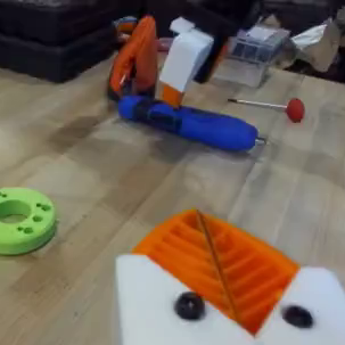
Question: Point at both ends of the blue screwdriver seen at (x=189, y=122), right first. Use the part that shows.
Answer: (x=262, y=143) and (x=118, y=103)

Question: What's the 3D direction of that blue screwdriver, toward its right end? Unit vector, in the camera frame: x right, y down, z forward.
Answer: (0.91, 0.32, -0.27)

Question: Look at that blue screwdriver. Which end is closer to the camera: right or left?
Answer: The right end

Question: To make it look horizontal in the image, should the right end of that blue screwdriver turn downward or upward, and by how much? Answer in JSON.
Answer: {"turn": "up", "degrees": 16}

